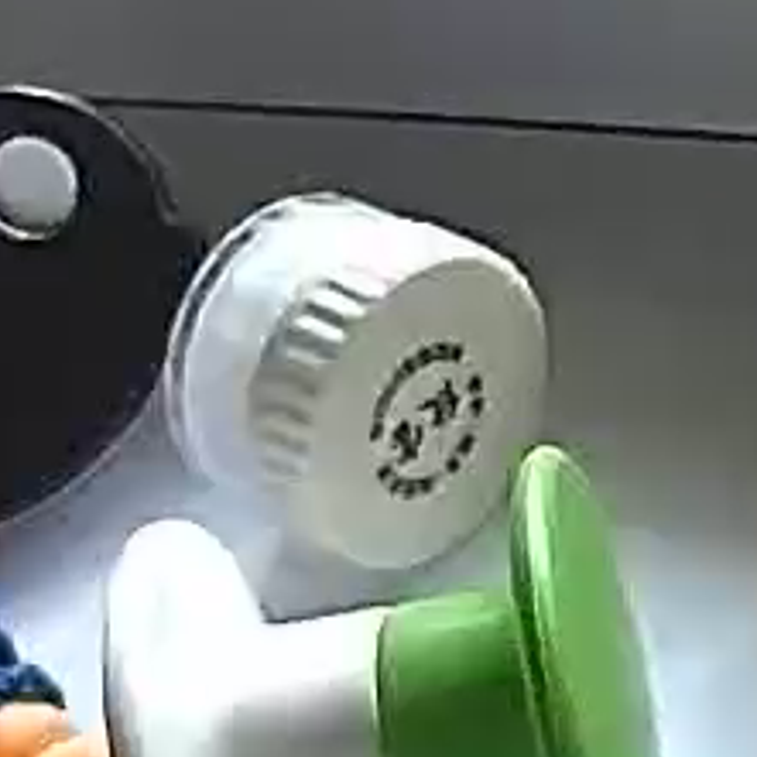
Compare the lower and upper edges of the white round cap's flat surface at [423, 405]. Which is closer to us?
Upper.
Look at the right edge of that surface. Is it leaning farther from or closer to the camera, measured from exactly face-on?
Farther.
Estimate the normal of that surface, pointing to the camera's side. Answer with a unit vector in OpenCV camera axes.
x=0.61, y=0.35, z=-0.71
